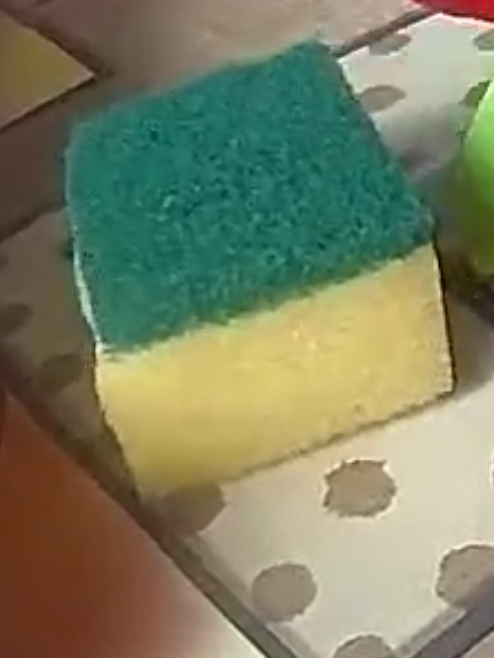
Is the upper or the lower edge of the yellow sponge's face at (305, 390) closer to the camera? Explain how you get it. Normal (right, down, forward): (0.15, 0.60, -0.78)
Result: upper
